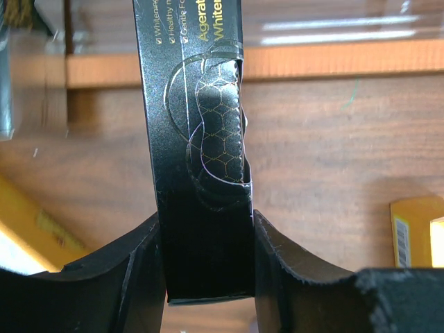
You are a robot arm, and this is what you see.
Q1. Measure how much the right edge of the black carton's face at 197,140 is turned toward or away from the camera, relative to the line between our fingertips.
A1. 0°

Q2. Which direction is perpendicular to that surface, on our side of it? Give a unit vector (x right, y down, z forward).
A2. [0.01, 0.12, -0.99]

